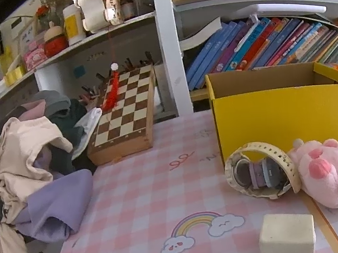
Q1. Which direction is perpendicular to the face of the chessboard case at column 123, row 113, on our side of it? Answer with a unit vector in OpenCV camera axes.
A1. (-0.28, -0.66, -0.69)

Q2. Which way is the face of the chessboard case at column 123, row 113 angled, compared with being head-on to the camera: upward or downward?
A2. Upward

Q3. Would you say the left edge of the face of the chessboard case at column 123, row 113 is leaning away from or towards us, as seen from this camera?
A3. Away from us

